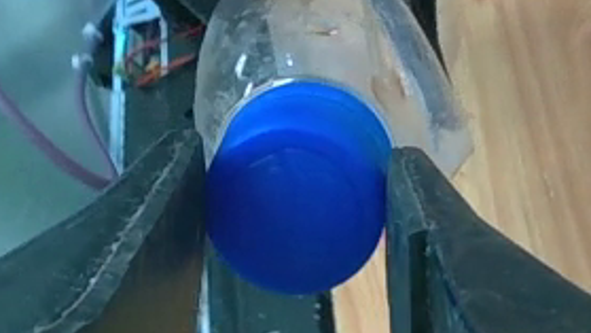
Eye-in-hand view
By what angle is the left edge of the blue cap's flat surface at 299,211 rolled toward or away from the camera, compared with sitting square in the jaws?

0°

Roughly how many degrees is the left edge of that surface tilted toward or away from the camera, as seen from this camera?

away by 3°

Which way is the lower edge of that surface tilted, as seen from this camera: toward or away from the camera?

away

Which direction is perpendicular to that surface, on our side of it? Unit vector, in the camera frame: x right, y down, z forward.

[-0.05, 0.27, -0.96]

